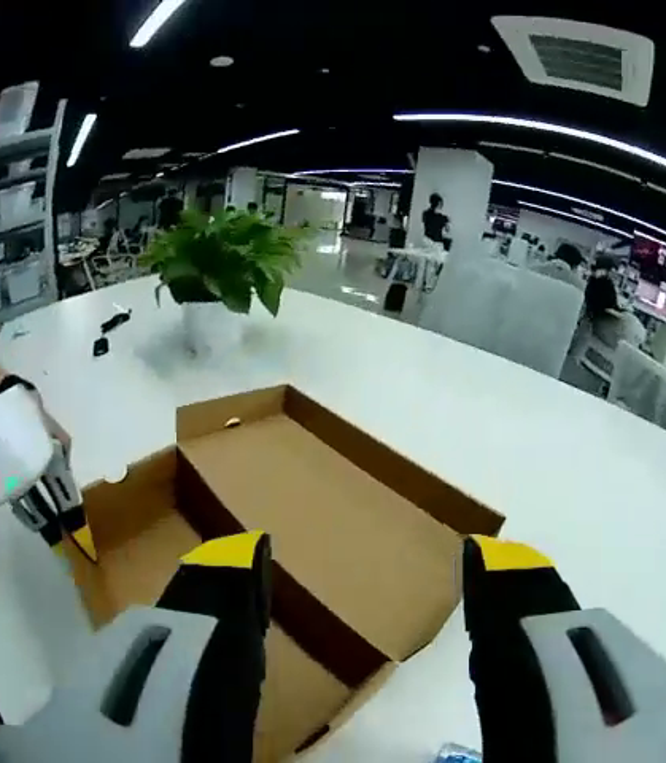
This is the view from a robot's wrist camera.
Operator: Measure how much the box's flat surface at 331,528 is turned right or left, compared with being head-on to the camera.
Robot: Right by 14 degrees.
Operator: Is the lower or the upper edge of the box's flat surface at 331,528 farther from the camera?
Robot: Upper.
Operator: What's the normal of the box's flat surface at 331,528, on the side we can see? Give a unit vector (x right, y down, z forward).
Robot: [0.19, -0.91, -0.38]
